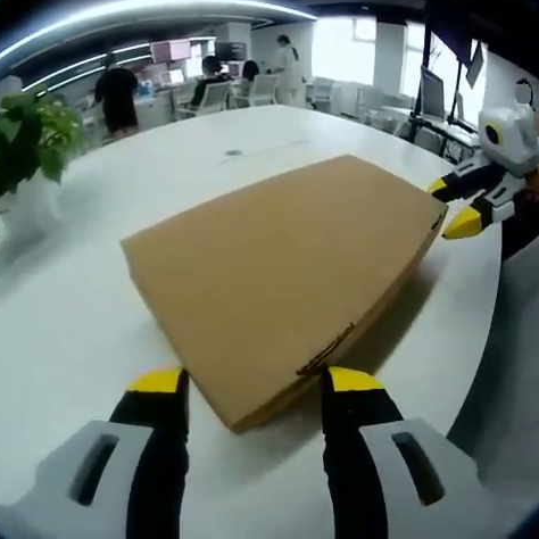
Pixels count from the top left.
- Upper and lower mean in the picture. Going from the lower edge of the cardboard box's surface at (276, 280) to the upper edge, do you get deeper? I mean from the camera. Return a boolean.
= True
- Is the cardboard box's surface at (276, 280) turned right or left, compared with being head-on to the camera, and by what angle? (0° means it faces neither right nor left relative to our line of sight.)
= Right by 4 degrees
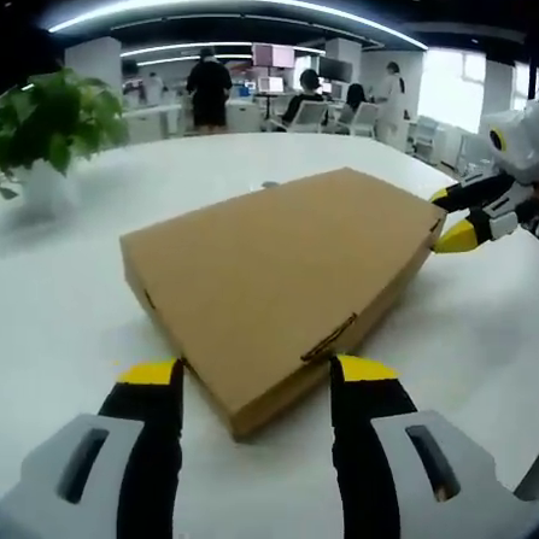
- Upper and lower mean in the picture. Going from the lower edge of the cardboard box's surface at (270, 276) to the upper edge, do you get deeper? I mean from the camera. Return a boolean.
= True
